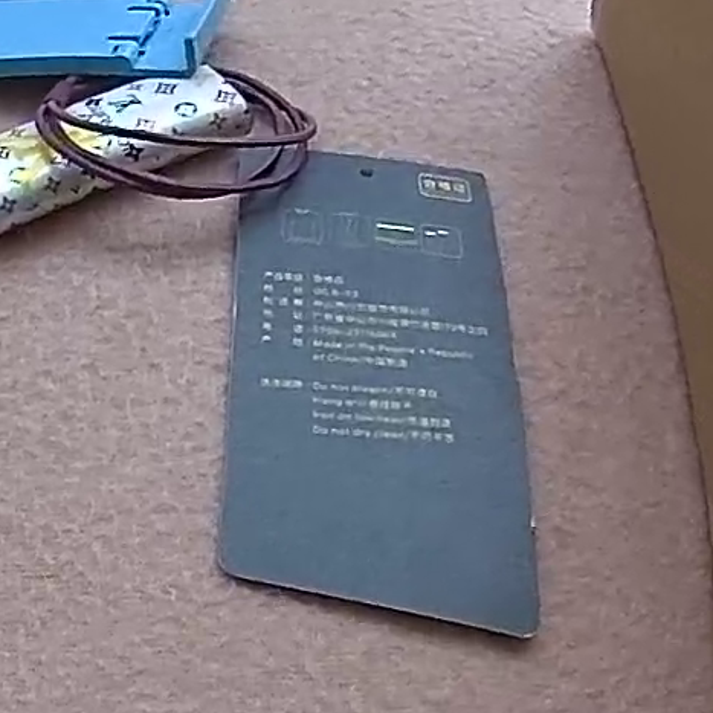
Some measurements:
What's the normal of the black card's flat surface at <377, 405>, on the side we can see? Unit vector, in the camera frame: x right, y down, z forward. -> [0.11, -0.58, -0.81]
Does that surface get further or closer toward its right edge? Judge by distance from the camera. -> Further
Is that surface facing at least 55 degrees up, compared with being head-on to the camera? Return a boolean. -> False
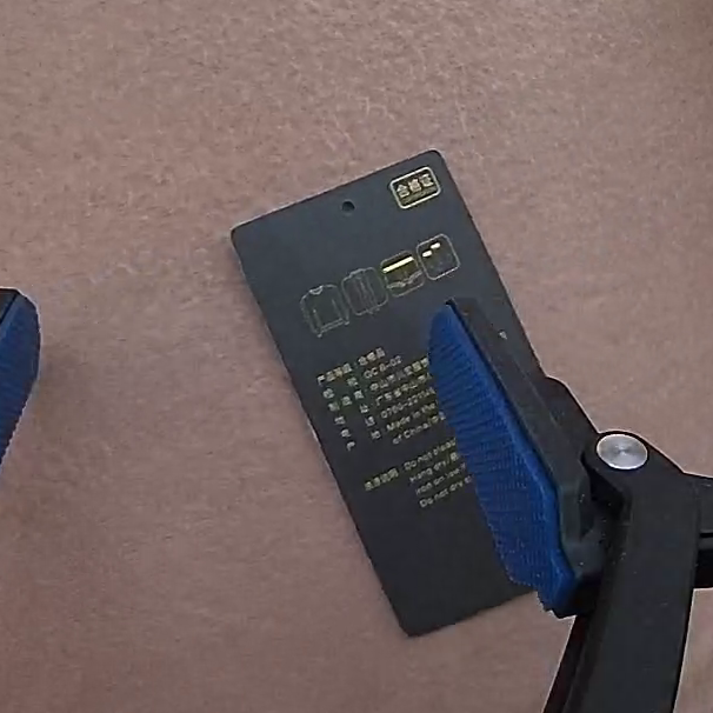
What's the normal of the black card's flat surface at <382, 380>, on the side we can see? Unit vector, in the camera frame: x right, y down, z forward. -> [0.27, -0.05, -0.96]
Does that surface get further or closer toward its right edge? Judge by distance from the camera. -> Further
